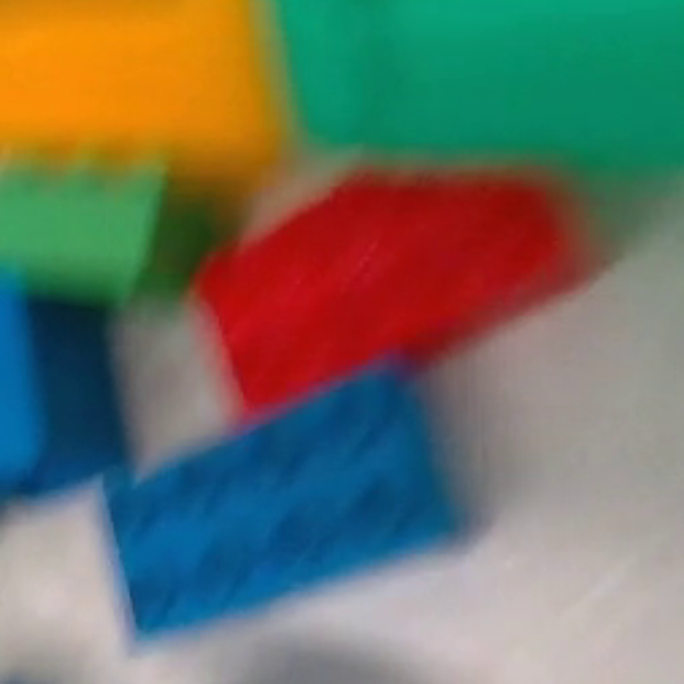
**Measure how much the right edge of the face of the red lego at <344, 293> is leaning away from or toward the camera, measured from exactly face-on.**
22° toward the camera

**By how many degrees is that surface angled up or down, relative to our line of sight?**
13° up

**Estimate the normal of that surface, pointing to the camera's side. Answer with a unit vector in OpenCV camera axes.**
[-0.37, -0.17, -0.91]

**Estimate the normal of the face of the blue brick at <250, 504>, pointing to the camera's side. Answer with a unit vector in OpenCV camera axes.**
[-0.42, -0.26, -0.87]

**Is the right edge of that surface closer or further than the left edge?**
Closer

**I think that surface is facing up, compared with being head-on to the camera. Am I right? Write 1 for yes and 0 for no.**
1

